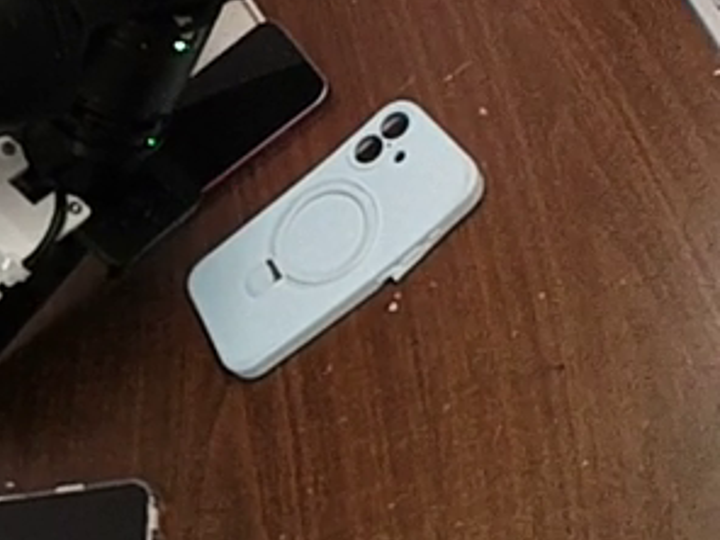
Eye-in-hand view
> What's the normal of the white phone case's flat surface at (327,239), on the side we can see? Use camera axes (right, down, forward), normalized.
[-0.38, -0.45, -0.81]
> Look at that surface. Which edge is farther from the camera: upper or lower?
the upper edge
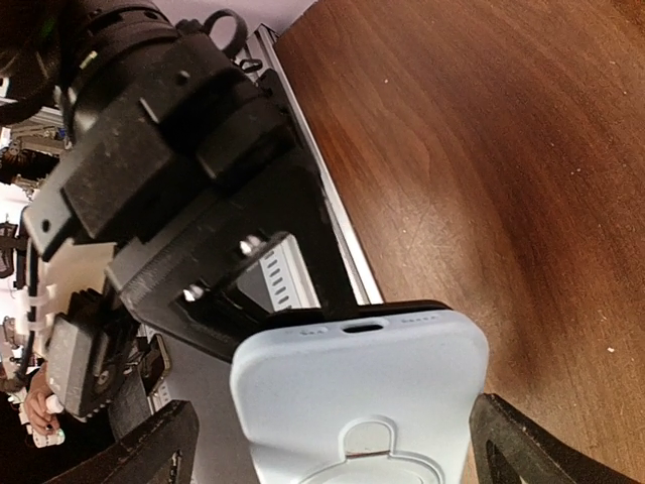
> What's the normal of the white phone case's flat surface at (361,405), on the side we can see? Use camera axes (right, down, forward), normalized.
[0.05, 0.21, -0.98]
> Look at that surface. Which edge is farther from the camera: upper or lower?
the lower edge
